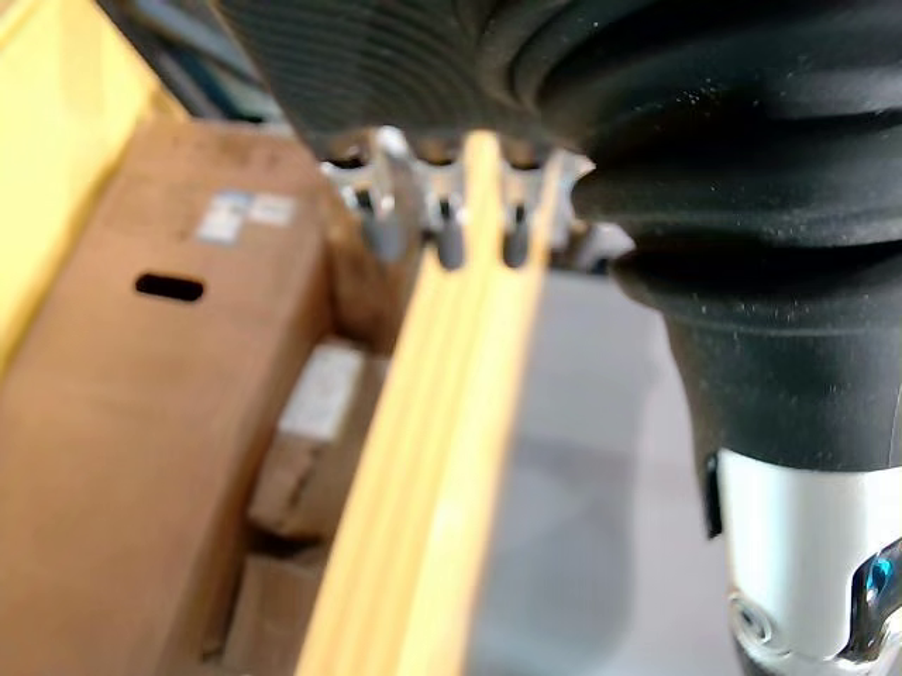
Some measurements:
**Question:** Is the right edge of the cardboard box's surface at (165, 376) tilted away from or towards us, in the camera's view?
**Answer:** Towards.

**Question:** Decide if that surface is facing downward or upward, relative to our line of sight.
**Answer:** Up.

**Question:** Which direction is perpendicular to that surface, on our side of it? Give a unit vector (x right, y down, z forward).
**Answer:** x=-0.08, y=-0.32, z=-0.95

